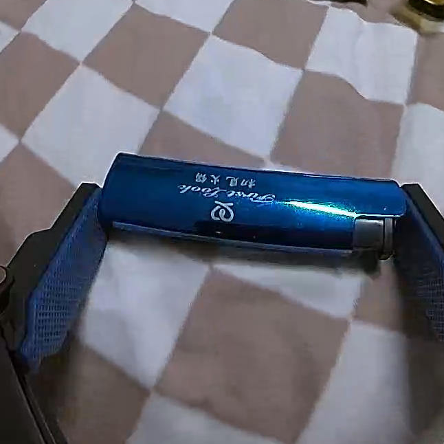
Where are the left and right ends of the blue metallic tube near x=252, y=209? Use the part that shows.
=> x=101, y=187 and x=405, y=219
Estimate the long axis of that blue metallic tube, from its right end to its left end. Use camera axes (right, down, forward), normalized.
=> [-0.99, -0.12, 0.11]
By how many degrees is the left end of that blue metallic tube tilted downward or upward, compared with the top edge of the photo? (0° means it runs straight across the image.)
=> 6° up
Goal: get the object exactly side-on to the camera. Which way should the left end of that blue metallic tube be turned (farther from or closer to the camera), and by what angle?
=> Turn it 3° closer to the camera
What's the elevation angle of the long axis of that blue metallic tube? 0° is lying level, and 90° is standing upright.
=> 1°
